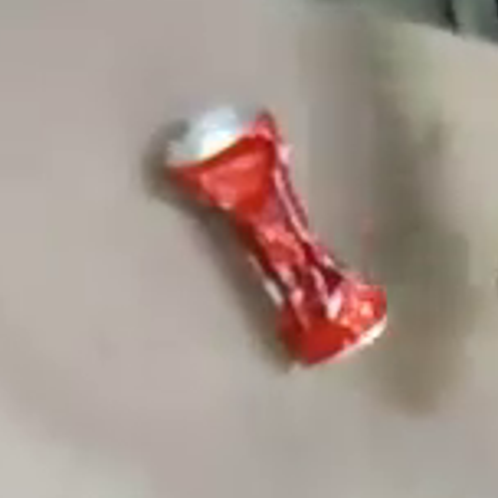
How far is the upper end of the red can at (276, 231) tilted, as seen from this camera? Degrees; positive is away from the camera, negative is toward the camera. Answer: -6
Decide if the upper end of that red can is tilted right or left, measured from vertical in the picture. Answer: left
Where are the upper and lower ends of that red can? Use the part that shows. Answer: (202, 109) and (349, 354)
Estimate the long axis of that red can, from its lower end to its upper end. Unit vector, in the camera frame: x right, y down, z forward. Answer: [-0.52, -0.85, -0.10]
